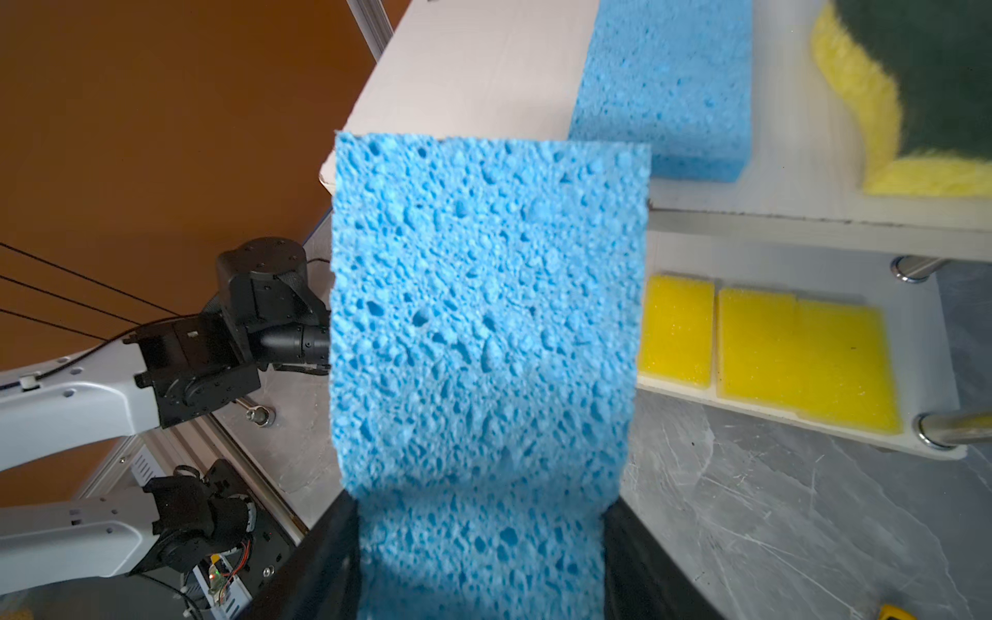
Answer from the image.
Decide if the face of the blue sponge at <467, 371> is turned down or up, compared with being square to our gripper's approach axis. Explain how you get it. Normal (right, down, forward): (0.01, 0.07, -1.00)
Fingers: (-0.04, -0.47, 0.88)
Result: up
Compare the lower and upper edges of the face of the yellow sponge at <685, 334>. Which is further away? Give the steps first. Normal (right, down, forward): (-0.24, -0.38, -0.89)
Result: upper
